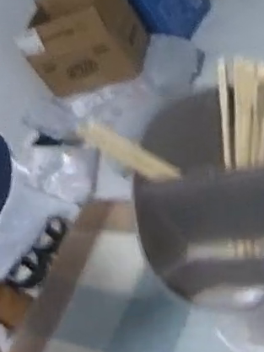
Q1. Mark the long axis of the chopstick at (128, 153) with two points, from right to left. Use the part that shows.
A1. (177, 181) and (80, 124)

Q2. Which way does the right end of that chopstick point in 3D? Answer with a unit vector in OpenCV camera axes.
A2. (0.82, 0.47, 0.33)

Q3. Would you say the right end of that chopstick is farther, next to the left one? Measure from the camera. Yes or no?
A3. Yes.

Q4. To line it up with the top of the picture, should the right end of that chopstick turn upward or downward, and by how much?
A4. Turn it up by 30°.

